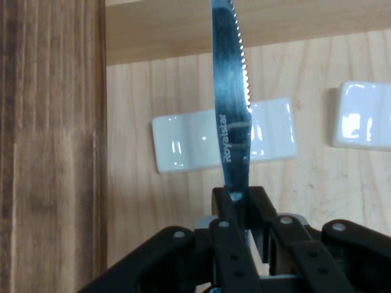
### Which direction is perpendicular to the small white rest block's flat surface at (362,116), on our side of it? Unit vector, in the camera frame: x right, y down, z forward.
x=-0.17, y=-0.05, z=-0.98

